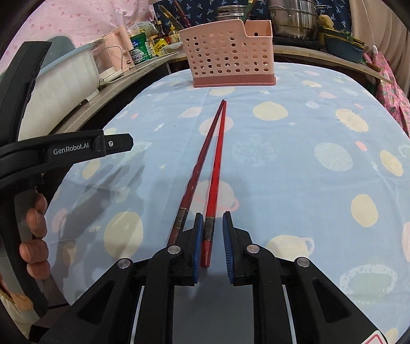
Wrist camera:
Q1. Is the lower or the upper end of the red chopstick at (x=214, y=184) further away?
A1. the upper end

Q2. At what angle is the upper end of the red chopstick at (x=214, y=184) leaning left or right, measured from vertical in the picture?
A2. 7° right

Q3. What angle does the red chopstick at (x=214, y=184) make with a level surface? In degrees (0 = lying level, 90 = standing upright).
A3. 0°

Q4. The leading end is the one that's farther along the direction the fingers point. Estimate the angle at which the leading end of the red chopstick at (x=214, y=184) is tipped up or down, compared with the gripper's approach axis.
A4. 38° up

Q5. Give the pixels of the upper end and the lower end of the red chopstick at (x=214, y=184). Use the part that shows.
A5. (x=225, y=101) and (x=203, y=267)

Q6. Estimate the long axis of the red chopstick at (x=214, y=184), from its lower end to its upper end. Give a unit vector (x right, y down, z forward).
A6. x=0.14, y=-0.77, z=0.63

